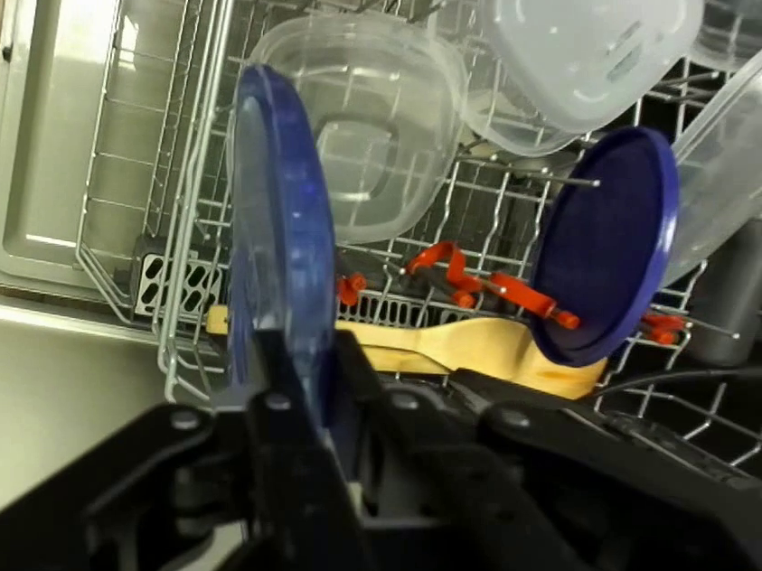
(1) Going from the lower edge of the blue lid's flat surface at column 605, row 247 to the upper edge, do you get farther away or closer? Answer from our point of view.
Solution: Farther away.
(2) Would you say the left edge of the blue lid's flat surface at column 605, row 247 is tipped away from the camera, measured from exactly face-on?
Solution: Yep.
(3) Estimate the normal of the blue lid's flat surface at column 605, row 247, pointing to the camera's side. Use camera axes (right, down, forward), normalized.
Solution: [-0.96, -0.22, -0.17]
